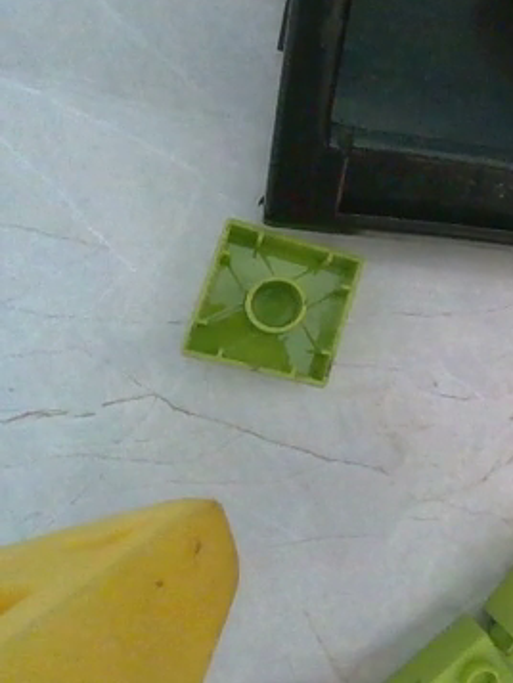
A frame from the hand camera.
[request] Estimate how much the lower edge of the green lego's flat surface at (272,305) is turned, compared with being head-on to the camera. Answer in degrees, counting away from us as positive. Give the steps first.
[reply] Normal (right, down, forward): x=0.03, y=-0.04, z=-1.00
Result: -5
